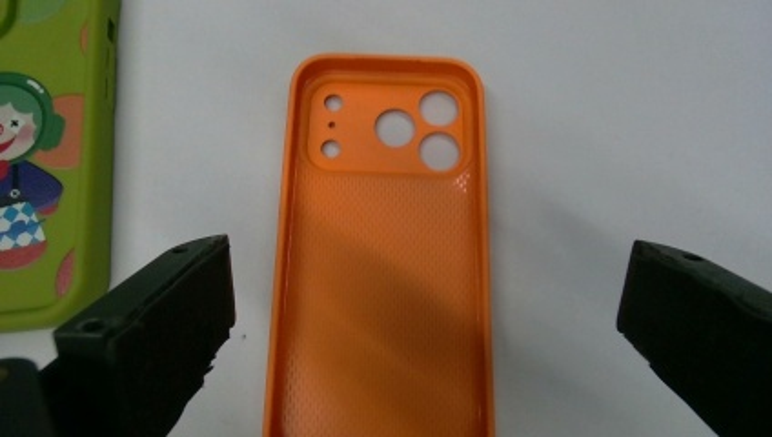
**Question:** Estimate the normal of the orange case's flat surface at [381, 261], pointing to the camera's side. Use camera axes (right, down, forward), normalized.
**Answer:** [0.00, -0.23, -0.97]

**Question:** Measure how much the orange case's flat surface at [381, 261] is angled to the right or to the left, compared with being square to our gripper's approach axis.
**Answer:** 0 degrees

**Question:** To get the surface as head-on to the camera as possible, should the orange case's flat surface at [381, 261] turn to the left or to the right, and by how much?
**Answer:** 0 degrees

